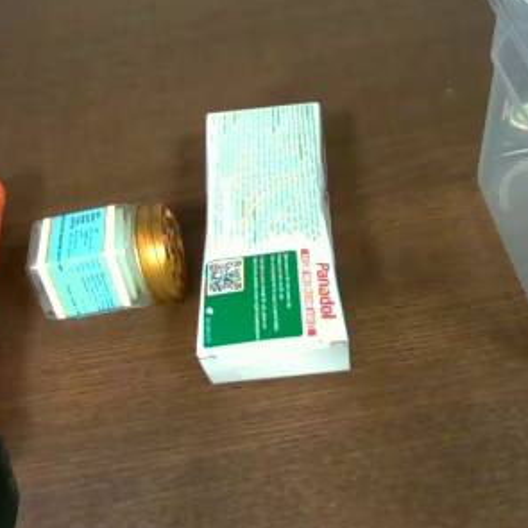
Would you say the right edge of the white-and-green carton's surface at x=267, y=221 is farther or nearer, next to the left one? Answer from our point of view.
Nearer.
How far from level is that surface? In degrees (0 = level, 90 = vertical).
5°.
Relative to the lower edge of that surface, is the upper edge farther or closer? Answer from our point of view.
Farther.
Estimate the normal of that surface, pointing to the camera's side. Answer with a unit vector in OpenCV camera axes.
[-0.23, -0.54, -0.81]
